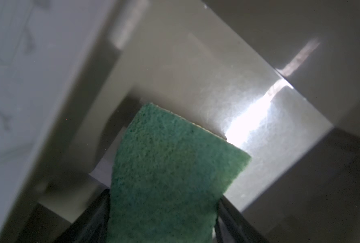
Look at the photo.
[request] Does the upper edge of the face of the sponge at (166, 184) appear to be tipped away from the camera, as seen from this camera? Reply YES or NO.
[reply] NO
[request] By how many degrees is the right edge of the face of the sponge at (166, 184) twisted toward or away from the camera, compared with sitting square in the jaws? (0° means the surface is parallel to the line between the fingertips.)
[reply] 1 degree toward the camera
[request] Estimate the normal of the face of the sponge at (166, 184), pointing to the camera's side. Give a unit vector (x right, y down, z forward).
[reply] x=0.12, y=0.07, z=-0.99
